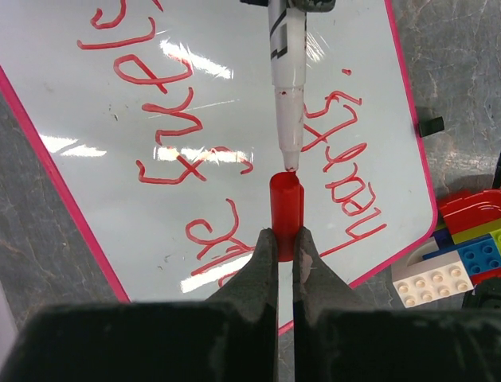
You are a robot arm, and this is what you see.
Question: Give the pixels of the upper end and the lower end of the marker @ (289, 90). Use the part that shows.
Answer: (286, 0) and (291, 170)

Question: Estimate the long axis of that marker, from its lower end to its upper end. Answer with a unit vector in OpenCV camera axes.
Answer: x=-0.09, y=-0.80, z=-0.59

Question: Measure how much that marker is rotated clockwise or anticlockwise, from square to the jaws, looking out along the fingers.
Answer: 1 deg anticlockwise

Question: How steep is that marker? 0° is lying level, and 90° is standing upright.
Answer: 16 deg

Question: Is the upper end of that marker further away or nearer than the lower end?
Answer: nearer

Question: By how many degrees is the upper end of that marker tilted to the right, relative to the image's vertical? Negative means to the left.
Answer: -1

